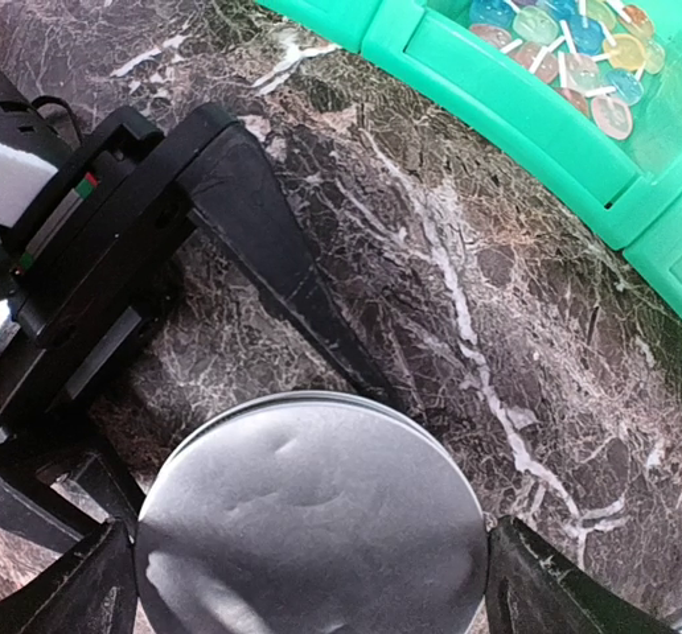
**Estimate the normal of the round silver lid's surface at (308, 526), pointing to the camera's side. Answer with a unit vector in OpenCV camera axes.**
x=0.06, y=-0.11, z=-0.99

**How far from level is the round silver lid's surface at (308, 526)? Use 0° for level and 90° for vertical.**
1 degree

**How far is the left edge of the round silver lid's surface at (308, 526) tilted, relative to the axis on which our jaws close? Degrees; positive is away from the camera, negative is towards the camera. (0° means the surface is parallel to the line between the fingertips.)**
0

